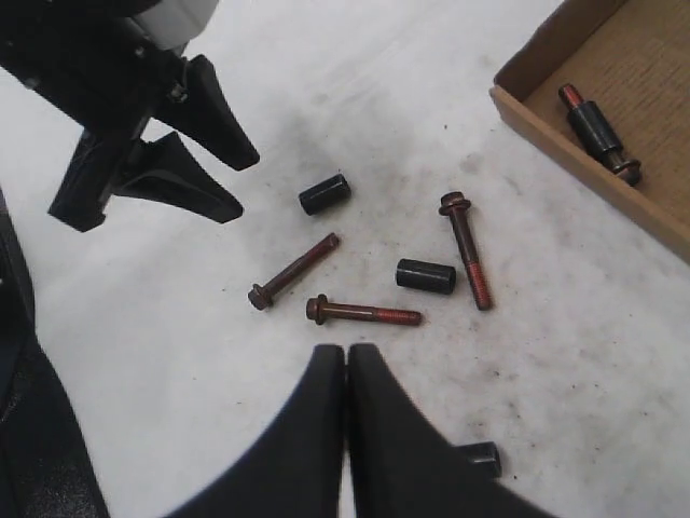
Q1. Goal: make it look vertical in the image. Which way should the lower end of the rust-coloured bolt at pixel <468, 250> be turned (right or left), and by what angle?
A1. turn it left by 18 degrees

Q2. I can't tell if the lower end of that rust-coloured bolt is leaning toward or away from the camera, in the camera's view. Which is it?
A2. toward the camera

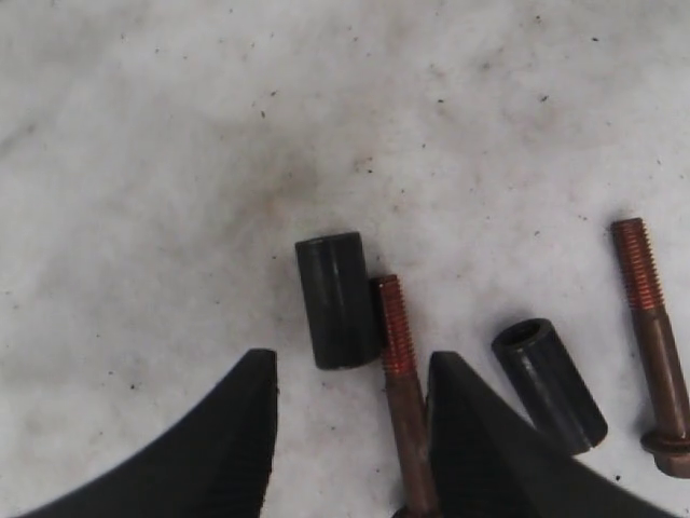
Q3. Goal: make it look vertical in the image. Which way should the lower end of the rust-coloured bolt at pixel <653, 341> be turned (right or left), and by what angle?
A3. turn it left by 9 degrees

